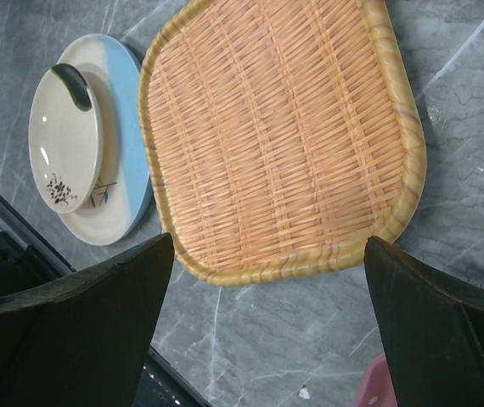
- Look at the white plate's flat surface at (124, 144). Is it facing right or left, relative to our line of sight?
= left
